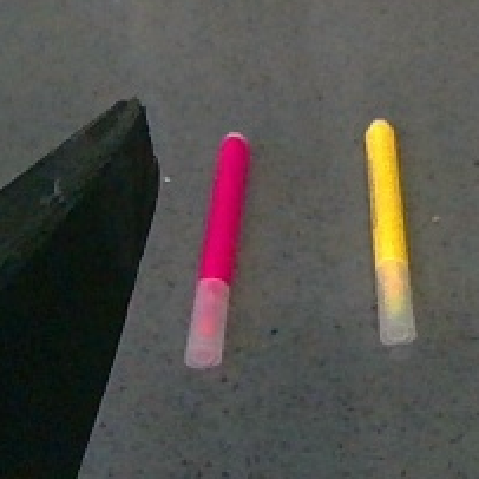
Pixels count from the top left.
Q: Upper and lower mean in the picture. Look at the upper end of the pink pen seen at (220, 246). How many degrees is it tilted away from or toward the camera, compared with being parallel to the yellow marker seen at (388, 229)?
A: toward the camera by 1 degree
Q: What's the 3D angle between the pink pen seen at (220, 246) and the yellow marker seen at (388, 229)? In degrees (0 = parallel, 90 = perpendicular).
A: 4 degrees
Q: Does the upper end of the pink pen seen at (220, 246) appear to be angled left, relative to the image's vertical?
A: no
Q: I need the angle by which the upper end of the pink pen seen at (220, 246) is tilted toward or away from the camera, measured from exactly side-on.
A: away from the camera by 38 degrees
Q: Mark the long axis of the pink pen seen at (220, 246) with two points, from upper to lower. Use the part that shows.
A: (237, 133) and (200, 367)
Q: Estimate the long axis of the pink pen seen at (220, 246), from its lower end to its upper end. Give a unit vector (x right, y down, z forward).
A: x=0.09, y=-0.79, z=0.61
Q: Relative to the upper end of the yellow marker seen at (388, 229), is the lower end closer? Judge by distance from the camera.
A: yes
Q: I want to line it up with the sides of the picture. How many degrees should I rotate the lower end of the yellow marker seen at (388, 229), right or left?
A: turn it left by 5 degrees
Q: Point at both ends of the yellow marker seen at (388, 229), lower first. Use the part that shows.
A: (399, 344) and (378, 121)
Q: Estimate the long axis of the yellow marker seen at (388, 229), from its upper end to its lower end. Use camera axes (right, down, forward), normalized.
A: x=-0.03, y=0.78, z=-0.62
